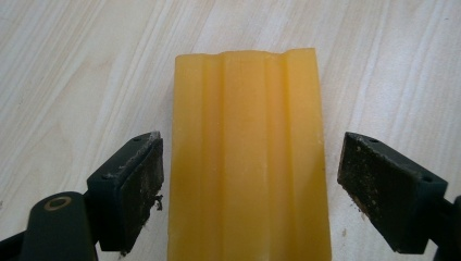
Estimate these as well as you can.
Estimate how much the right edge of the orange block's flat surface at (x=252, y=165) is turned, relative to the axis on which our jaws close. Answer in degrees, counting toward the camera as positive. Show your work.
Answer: Normal (right, down, forward): x=-0.07, y=-0.17, z=-0.98
Line between the fingertips: x=1.00, y=0.00, z=0.00
Result: 4
